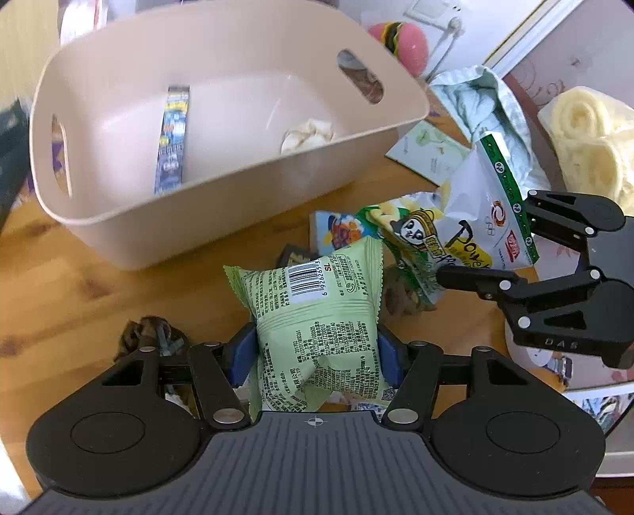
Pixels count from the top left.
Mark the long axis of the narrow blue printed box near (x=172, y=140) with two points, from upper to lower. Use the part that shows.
(x=180, y=86) and (x=168, y=195)

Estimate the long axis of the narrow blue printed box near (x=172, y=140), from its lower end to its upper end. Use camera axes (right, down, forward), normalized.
(-0.20, -0.93, 0.31)

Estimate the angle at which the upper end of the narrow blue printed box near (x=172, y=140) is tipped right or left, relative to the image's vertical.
right by 6 degrees

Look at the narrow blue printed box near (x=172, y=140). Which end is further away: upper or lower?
the upper end

